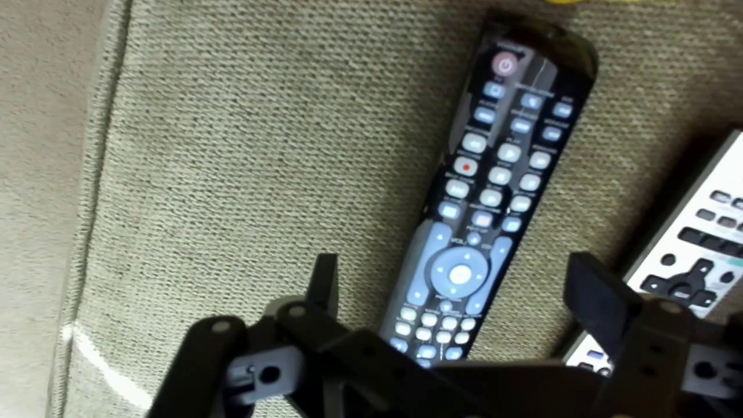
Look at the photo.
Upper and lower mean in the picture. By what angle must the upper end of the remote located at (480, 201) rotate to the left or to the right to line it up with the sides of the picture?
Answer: turn it 22 deg to the left
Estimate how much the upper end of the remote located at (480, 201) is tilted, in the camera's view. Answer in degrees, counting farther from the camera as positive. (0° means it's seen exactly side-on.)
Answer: -19
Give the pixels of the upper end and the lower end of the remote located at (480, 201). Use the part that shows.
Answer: (552, 24) and (414, 362)
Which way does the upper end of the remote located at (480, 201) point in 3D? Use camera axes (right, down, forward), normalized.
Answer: (0.27, -0.89, -0.37)
